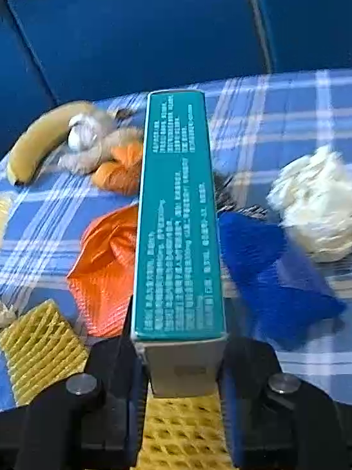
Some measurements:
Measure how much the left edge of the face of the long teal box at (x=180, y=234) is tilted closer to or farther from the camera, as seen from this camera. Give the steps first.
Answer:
Normal (right, down, forward): x=-0.02, y=-0.59, z=-0.81
Result: 1° farther
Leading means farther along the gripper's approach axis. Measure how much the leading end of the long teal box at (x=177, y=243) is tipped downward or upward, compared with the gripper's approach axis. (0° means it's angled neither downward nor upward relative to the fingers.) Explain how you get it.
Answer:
Ends: upper (x=175, y=90); lower (x=180, y=395)
Axis, lower to upper (right, down, forward): x=-0.01, y=-0.82, z=0.57
Fingers: x=0.01, y=-0.32, z=0.95
Result: 36° up
